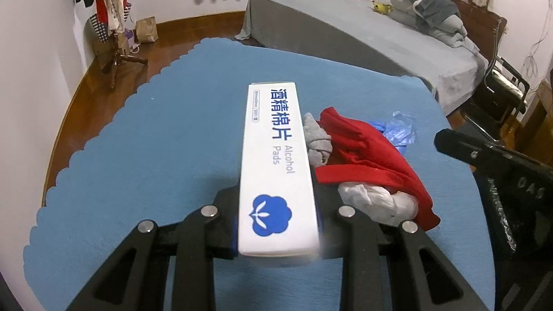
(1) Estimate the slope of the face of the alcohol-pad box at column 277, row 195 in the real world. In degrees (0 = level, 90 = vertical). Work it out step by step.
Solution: Normal (right, down, forward): (-0.06, -0.60, -0.79)
Up: (0.07, -0.64, -0.76)
Result: 8 degrees
